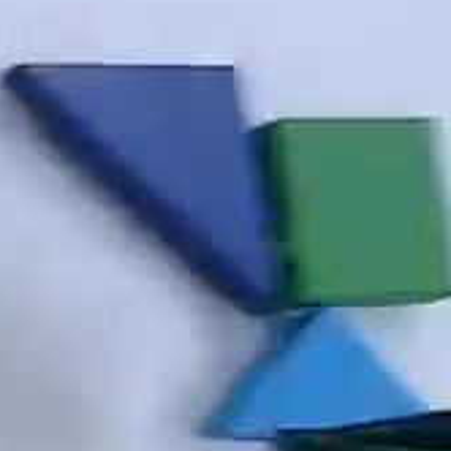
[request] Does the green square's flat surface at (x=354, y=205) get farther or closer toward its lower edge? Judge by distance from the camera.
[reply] closer
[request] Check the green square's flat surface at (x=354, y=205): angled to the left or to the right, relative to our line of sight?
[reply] to the right
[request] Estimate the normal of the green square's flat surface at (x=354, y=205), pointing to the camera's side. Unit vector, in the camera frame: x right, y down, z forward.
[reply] (0.57, -0.27, -0.78)
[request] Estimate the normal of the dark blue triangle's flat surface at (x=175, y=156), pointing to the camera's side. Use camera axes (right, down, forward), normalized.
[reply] (0.61, -0.25, -0.76)
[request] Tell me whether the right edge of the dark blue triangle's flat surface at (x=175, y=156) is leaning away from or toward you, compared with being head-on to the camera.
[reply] away from me
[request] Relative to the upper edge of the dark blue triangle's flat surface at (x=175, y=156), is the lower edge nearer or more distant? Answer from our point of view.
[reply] nearer
